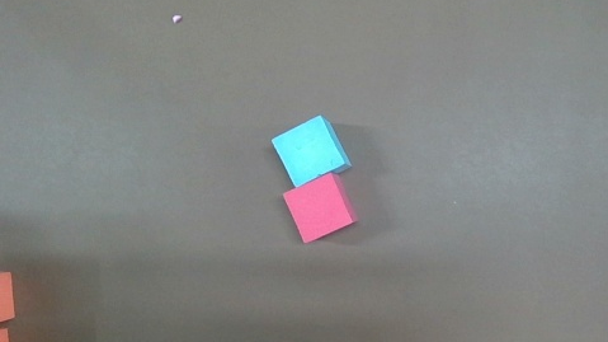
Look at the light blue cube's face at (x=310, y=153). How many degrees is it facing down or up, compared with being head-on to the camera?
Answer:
Up by 5°.
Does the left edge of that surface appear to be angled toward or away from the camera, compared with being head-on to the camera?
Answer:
Away.
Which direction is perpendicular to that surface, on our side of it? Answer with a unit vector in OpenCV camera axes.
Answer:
[-0.24, -0.04, -0.97]
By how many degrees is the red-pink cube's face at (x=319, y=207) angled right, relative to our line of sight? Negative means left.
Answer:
-13
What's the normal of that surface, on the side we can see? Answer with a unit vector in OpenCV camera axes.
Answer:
[-0.25, -0.04, -0.97]
